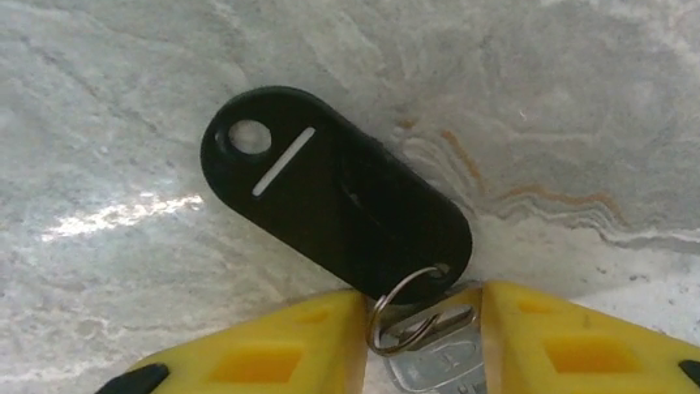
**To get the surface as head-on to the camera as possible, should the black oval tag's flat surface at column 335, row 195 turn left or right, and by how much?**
0°

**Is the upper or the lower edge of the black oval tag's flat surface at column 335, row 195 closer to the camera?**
Upper

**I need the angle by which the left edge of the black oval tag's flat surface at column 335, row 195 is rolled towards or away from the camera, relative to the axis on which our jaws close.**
Towards by 8°

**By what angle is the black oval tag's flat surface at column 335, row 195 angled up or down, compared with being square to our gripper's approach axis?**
Up by 6°

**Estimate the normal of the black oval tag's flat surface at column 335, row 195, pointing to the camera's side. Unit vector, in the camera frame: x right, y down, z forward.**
[0.02, 0.47, -0.88]

